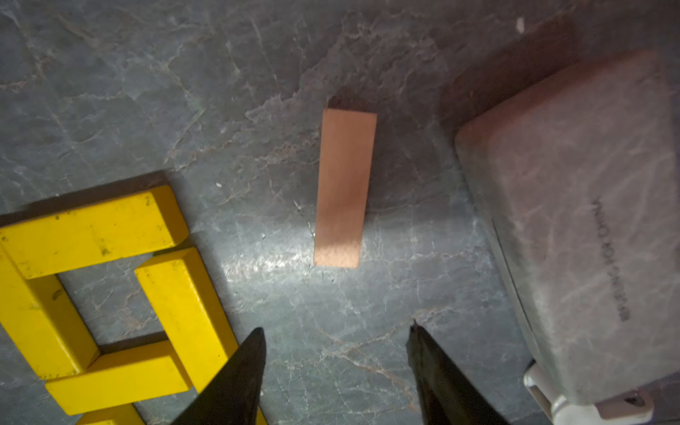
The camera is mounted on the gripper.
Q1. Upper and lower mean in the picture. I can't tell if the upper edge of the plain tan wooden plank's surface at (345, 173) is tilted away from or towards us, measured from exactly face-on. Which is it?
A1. Towards.

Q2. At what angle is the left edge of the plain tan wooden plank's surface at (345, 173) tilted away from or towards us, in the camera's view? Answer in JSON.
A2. {"direction": "away", "degrees": 4}

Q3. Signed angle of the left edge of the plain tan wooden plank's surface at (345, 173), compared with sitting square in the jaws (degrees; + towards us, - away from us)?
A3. -6

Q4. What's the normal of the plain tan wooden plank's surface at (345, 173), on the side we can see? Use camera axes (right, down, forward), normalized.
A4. x=-0.09, y=0.31, z=-0.95

